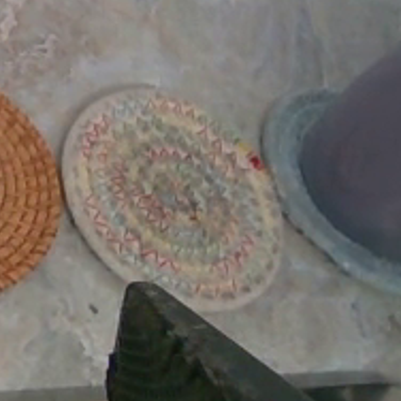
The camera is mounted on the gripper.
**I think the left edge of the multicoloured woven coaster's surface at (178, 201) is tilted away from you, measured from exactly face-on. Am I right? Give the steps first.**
Normal (right, down, forward): x=0.52, y=-0.41, z=-0.75
Result: no

